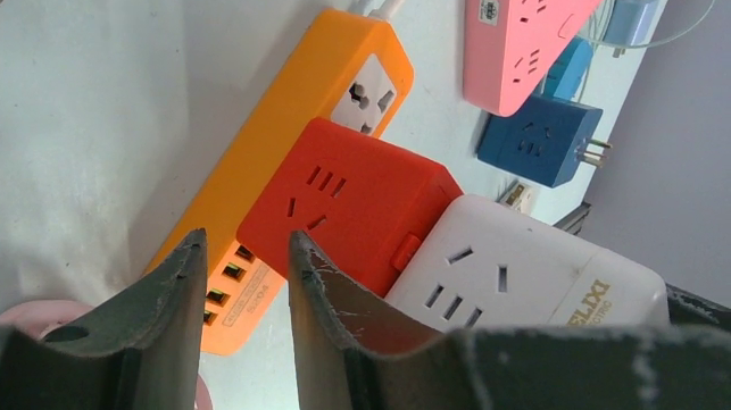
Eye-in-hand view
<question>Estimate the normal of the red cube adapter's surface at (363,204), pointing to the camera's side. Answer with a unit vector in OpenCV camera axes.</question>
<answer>x=-0.38, y=-0.33, z=-0.86</answer>
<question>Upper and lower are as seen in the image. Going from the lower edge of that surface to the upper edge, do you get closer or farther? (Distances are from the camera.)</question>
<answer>Farther.</answer>
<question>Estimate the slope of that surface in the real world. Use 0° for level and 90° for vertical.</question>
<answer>89 degrees.</answer>
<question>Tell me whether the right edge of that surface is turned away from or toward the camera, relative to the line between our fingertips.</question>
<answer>Toward.</answer>
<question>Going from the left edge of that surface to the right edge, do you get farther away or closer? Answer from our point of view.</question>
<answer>Closer.</answer>
